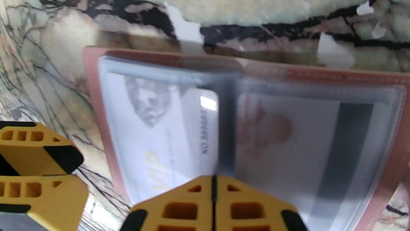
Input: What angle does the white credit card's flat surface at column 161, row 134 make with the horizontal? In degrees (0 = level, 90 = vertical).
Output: 1°
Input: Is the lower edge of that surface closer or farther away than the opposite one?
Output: farther away
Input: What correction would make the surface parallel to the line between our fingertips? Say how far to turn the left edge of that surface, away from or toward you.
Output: turn it 22° toward me
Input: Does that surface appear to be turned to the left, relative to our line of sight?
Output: yes
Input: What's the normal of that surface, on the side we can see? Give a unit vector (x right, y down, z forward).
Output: (-0.41, 0.42, -0.81)
